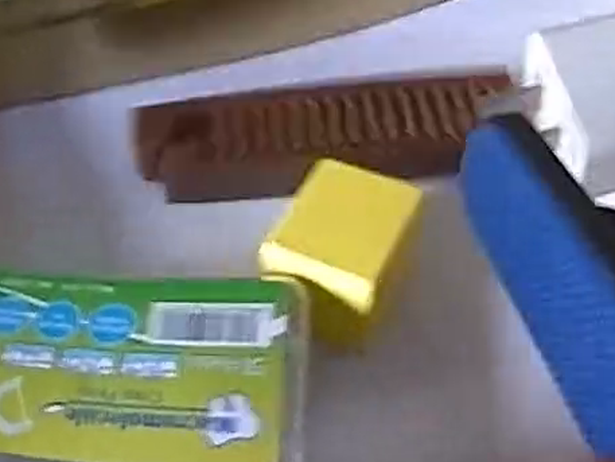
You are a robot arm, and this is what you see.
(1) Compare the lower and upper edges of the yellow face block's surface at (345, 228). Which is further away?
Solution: the upper edge
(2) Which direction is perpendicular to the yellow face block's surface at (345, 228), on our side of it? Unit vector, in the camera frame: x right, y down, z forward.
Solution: [-0.02, -0.58, -0.81]
